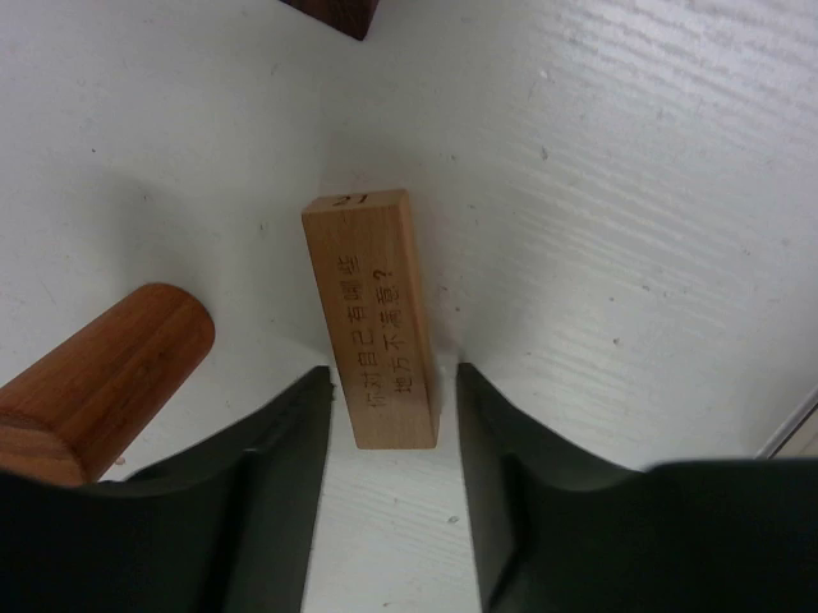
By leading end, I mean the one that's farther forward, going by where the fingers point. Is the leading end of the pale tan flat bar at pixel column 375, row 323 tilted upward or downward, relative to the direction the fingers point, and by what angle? Up by 68°.
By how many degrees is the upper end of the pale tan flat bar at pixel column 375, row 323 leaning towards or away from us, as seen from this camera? Towards by 31°.
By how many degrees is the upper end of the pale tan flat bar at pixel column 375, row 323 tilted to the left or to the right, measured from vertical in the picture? Left by 11°.
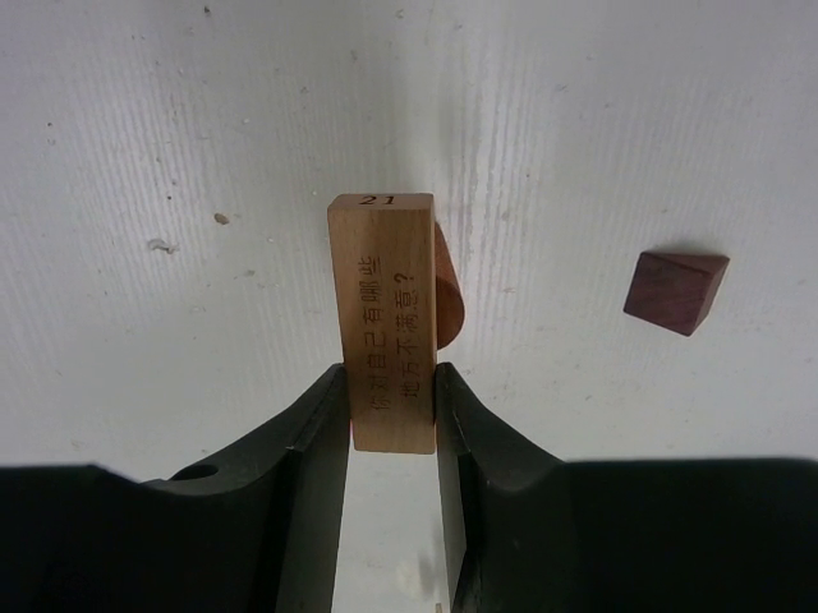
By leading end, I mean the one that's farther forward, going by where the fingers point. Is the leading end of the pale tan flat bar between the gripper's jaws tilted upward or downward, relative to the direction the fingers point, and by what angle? Up by 64°.
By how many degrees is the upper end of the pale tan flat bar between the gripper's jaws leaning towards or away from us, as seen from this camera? Towards by 28°.
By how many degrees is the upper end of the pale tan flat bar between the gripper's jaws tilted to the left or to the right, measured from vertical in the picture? Left by 4°.
